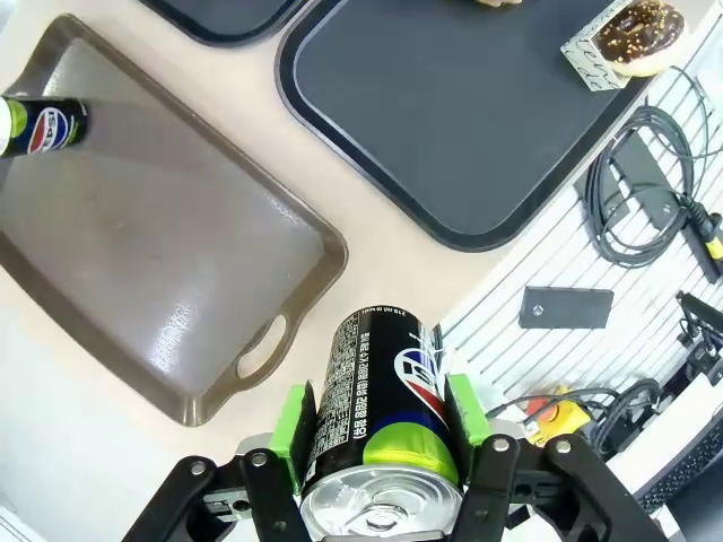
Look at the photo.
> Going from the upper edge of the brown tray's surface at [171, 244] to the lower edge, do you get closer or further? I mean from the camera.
further
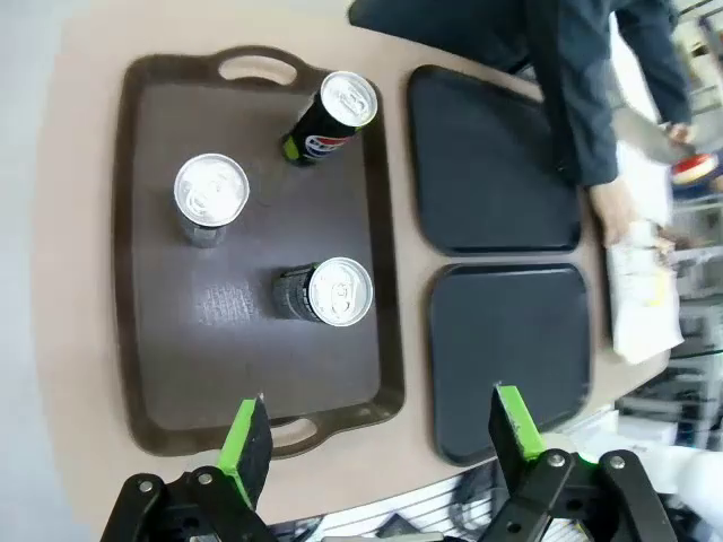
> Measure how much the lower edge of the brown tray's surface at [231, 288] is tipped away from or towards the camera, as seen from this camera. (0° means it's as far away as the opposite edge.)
2° towards
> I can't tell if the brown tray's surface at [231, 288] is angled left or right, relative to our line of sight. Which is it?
right
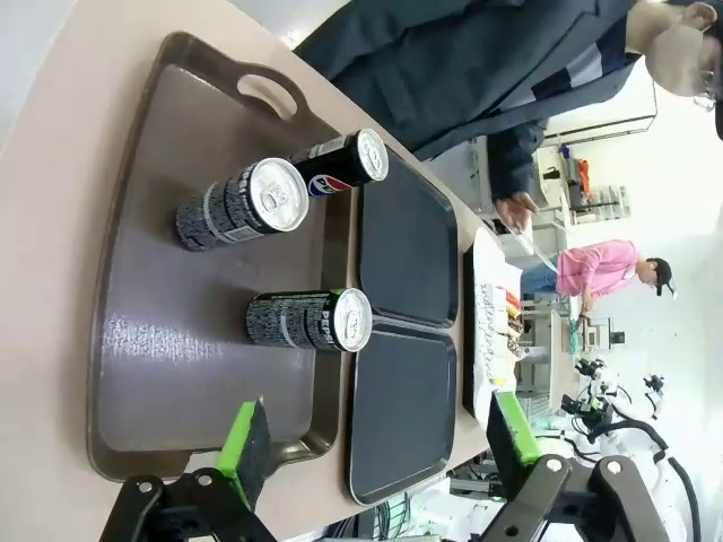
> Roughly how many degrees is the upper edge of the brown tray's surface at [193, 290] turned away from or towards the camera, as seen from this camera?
4° away
